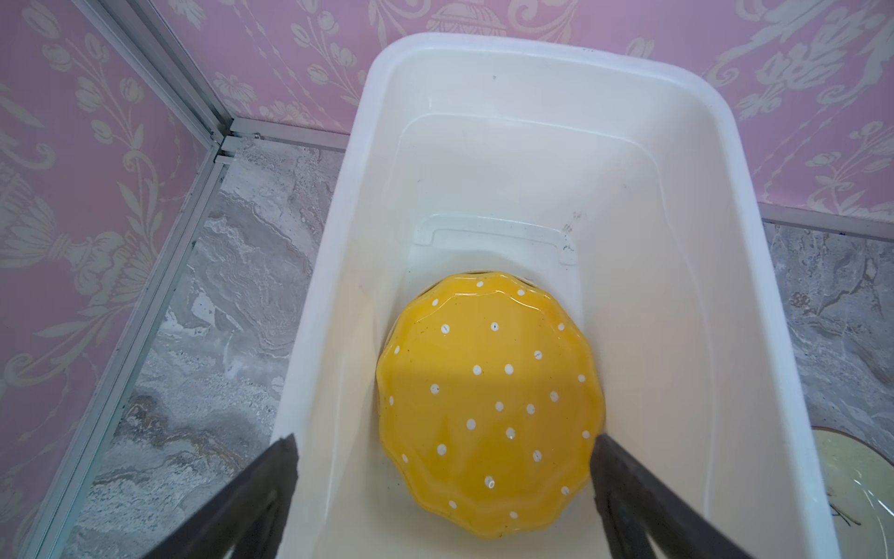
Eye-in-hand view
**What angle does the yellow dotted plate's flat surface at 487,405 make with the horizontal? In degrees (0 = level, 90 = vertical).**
3 degrees.

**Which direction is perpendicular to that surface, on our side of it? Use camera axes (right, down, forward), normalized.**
[-0.01, -0.30, -0.95]

